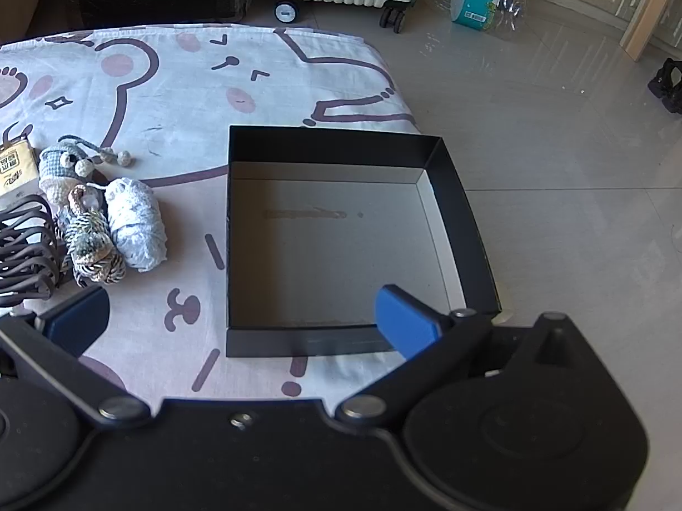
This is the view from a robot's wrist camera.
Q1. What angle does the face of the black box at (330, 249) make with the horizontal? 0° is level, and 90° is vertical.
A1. 2 degrees

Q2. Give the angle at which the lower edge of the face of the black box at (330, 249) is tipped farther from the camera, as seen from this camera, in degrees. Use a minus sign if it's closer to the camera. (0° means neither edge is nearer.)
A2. -29

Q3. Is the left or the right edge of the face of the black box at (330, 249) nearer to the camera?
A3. left

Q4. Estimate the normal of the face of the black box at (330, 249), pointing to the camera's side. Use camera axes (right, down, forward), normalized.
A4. x=0.25, y=-0.46, z=-0.85

